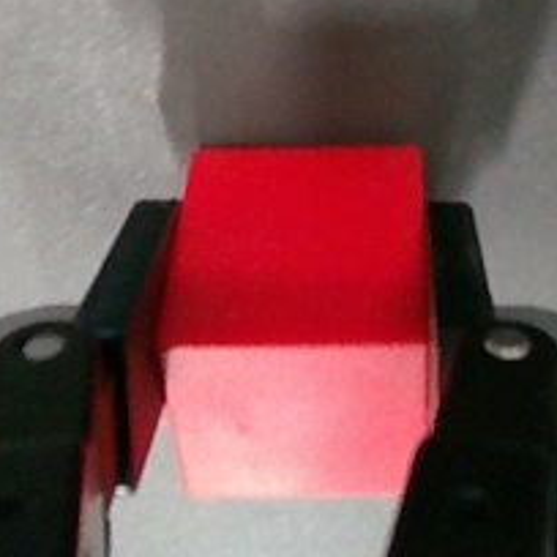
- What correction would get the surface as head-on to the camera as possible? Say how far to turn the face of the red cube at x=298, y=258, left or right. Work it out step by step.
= Normal (right, down, forward): (-0.08, -0.63, -0.77)
Result: Turn it right by 5°
